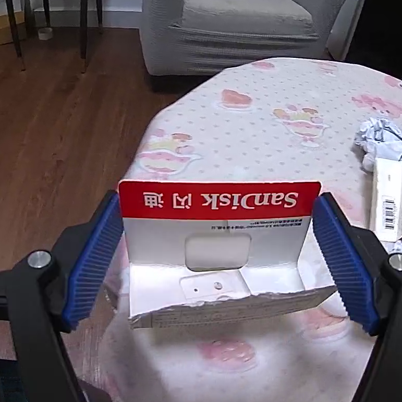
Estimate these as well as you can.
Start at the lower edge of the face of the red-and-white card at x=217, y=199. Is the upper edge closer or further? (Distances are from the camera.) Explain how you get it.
Normal (right, down, forward): [0.03, 0.58, -0.81]
Result: closer

